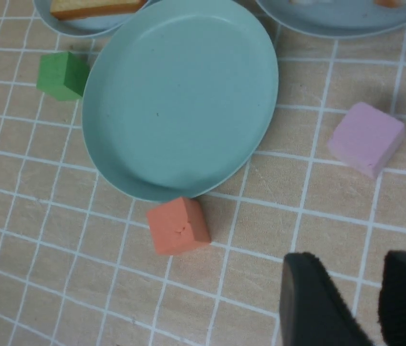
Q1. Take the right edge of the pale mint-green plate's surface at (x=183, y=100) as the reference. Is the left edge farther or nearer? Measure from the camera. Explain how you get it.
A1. Normal (right, down, forward): x=-0.40, y=-0.20, z=-0.89
Result: farther

